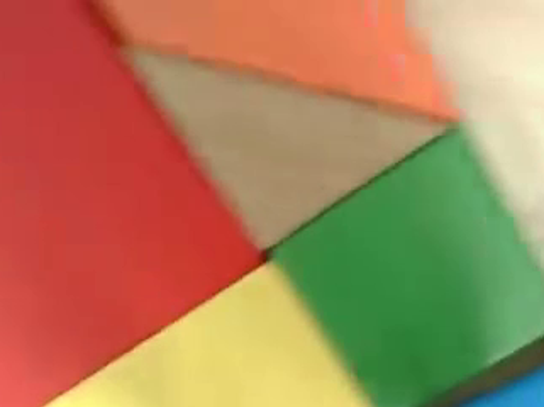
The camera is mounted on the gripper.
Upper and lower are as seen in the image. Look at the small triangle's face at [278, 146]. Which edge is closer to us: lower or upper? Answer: Upper.
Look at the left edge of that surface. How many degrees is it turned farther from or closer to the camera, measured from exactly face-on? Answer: 1 deg farther.
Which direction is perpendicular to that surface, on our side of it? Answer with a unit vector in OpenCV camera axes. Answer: (-0.03, 0.22, -0.97)
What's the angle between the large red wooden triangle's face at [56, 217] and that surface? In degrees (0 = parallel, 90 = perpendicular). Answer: 5 deg.
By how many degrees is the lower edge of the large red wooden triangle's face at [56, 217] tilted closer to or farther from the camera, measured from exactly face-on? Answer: 20 deg farther.
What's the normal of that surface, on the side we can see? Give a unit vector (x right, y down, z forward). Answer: (-0.05, 0.30, -0.95)
